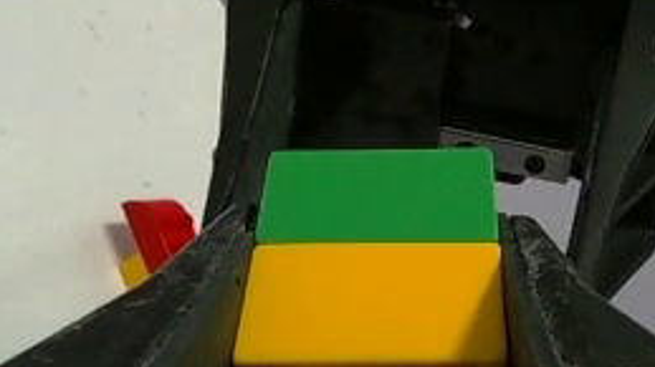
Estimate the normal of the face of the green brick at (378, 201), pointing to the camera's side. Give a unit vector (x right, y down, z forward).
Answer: x=-0.09, y=-0.72, z=-0.68
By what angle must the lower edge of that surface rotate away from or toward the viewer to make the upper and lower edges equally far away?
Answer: turn it 45 degrees away from the viewer
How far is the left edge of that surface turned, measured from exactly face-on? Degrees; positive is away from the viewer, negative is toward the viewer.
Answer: 5
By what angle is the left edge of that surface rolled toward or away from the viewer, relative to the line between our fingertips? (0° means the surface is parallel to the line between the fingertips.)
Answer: 1 degree away
